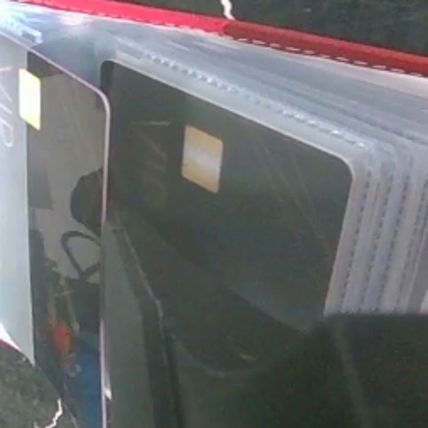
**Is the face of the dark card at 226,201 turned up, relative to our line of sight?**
No

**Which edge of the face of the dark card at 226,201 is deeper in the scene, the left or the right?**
Left

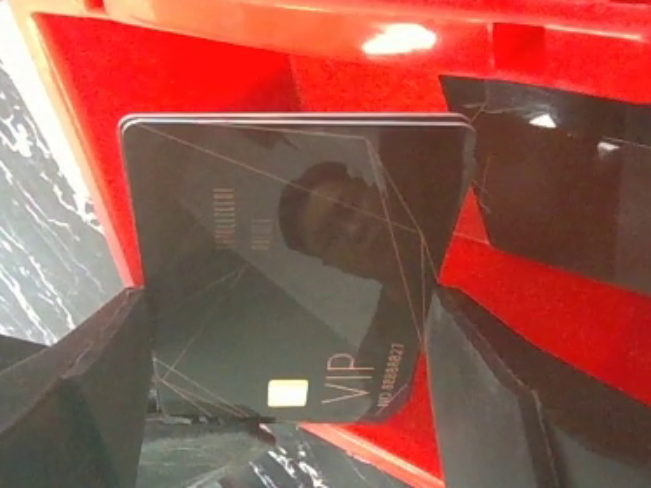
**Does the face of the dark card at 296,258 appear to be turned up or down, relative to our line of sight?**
Down

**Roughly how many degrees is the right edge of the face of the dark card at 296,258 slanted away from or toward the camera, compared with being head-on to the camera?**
Toward by 5 degrees

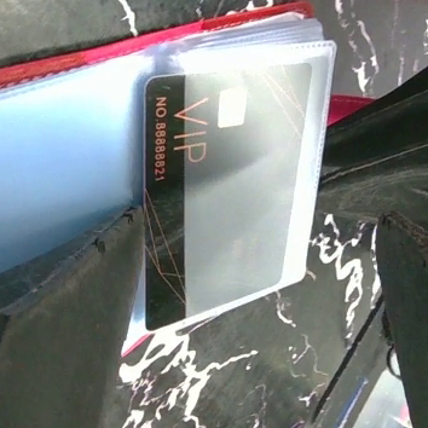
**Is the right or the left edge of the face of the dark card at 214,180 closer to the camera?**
Left

